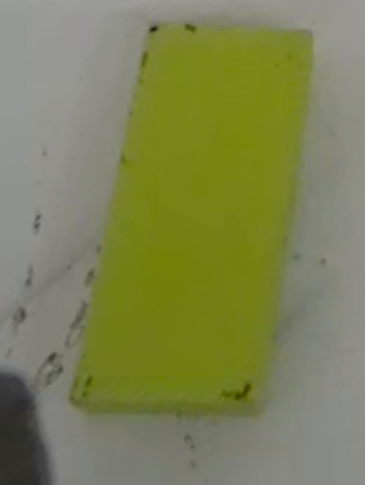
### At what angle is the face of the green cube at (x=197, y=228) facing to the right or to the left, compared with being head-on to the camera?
to the left by 7°

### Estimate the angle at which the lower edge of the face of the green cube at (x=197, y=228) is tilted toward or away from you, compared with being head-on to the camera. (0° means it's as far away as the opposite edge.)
toward me by 12°

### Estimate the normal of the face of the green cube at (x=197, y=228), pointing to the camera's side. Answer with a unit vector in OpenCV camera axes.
(-0.14, -0.20, -0.97)

